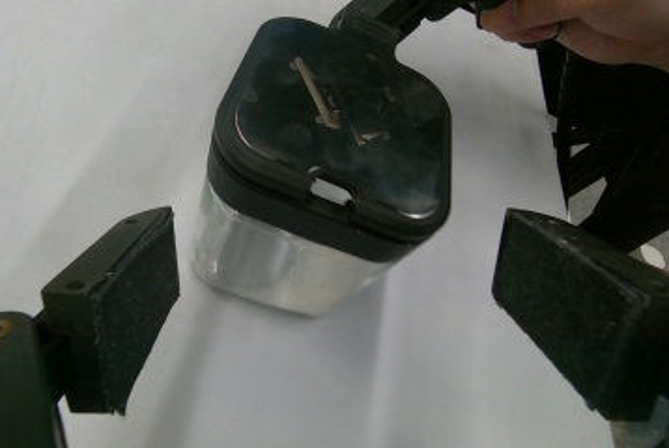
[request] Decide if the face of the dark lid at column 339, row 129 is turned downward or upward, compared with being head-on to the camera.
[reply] Upward.
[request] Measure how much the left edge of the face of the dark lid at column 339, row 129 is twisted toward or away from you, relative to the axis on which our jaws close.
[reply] Toward me by 16°.
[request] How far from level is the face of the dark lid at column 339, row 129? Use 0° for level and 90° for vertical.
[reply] 2°.
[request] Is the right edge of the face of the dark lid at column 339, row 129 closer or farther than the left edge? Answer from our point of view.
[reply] Farther.
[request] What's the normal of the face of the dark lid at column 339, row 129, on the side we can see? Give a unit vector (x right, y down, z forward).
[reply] x=0.35, y=-0.45, z=-0.82
